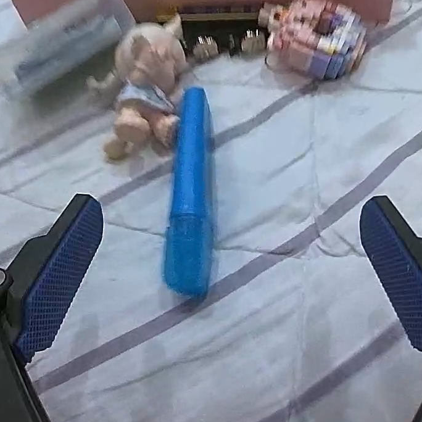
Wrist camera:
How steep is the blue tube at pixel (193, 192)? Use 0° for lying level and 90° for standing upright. 1 degree
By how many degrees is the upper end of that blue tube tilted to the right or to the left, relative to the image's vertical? 3 degrees right
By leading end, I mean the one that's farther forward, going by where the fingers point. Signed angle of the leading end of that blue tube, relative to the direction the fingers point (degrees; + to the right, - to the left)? 0
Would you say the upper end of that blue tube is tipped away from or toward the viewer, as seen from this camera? Away
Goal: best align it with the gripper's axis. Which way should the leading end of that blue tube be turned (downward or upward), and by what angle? Turn it 36 degrees down
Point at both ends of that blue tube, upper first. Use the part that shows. (199, 87) and (189, 297)
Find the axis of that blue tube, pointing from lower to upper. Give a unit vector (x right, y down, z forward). x=0.02, y=-0.92, z=0.39
